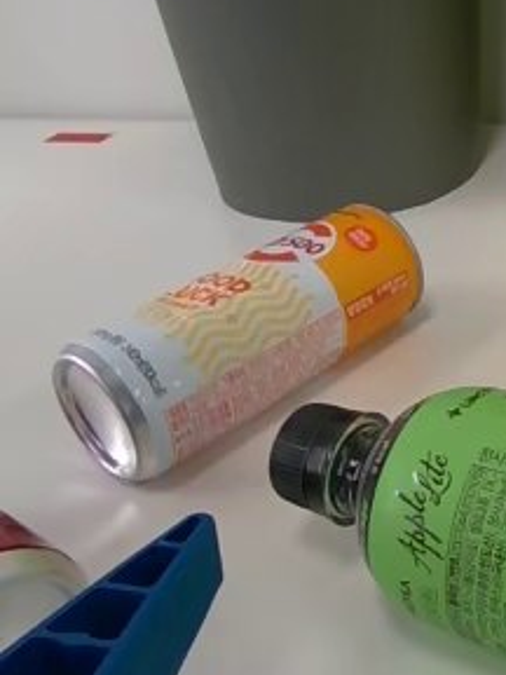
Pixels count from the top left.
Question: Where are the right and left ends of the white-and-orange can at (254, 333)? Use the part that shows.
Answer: (411, 241) and (79, 436)

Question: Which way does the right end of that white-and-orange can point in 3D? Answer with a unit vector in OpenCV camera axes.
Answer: x=0.75, y=-0.46, z=0.48

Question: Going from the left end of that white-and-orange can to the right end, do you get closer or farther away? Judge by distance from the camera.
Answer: Farther away.

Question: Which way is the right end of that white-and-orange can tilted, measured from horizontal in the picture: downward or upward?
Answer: Up.

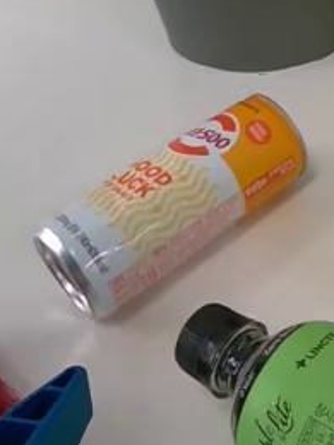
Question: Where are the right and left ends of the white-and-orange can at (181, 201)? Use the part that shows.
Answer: (293, 124) and (60, 284)

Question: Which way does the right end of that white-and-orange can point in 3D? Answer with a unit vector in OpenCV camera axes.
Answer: x=0.78, y=-0.56, z=0.28

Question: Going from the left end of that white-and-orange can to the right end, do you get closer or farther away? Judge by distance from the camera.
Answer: Farther away.

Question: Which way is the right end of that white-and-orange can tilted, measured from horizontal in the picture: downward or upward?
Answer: Up.

